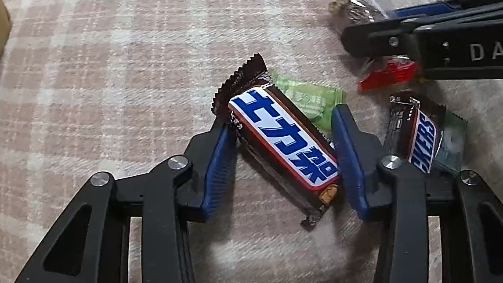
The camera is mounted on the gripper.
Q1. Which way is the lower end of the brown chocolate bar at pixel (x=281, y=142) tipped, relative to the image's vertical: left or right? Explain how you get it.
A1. Ends: lower (x=337, y=209); upper (x=230, y=71)
Result: right

